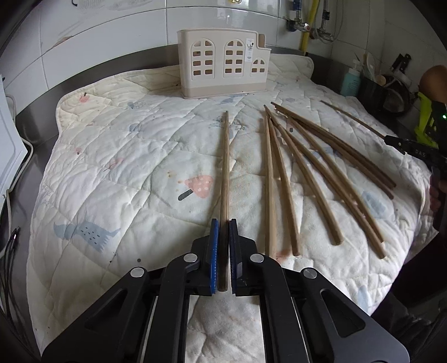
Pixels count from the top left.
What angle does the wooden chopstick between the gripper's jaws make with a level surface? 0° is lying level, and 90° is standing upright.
0°
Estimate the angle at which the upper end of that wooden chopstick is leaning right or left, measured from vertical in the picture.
1° right
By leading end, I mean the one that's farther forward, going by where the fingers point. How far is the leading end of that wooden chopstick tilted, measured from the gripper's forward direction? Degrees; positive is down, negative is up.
-32
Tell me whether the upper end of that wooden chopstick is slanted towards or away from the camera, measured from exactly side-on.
away from the camera
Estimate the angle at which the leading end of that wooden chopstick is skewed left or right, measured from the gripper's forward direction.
2° right
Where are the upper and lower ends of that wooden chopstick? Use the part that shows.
(226, 110) and (222, 291)
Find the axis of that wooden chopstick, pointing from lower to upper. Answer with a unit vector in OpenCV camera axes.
(0.02, -0.74, 0.67)
